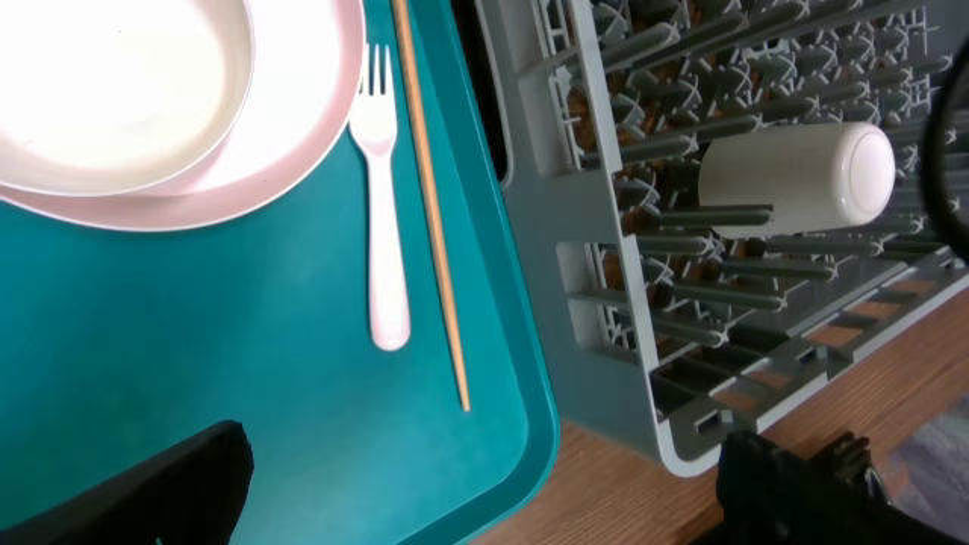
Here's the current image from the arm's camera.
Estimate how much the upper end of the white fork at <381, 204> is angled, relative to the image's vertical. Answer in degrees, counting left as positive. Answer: 4
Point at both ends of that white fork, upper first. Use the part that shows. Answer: <369, 46> and <392, 350>
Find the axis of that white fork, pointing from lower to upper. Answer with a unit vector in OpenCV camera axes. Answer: [-0.06, -0.99, -0.10]
